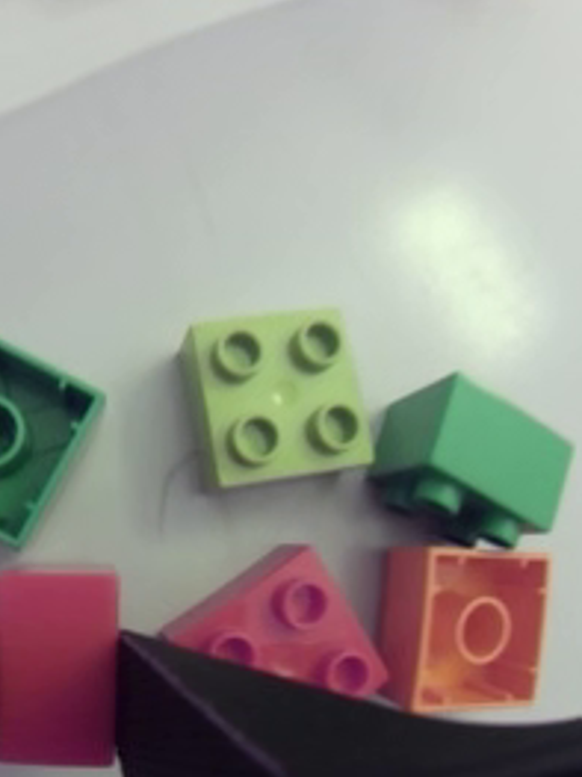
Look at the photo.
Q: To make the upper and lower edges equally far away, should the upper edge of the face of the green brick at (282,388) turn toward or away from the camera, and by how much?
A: turn it toward the camera by 14 degrees
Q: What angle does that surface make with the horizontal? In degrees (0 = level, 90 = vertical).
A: 2 degrees
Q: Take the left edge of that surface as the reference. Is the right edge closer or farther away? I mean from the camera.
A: farther away
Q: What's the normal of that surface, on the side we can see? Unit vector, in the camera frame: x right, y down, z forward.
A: x=0.24, y=-0.24, z=-0.94
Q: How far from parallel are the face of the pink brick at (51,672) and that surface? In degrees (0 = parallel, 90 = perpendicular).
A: 6 degrees
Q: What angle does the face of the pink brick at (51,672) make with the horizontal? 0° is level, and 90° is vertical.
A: 4 degrees
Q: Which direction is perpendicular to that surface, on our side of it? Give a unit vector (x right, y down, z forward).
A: x=0.35, y=-0.24, z=-0.91
